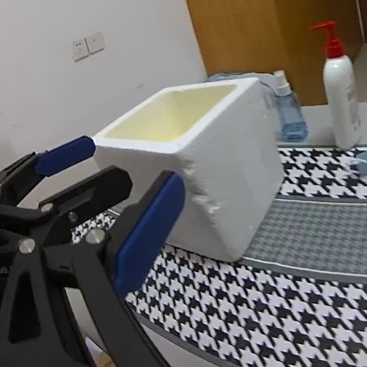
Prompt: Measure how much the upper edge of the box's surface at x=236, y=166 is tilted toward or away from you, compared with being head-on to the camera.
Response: toward by 4 degrees

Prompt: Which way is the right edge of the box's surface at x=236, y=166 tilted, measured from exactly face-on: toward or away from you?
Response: away

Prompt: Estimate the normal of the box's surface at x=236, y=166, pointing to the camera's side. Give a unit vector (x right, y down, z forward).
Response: x=0.72, y=0.09, z=-0.69

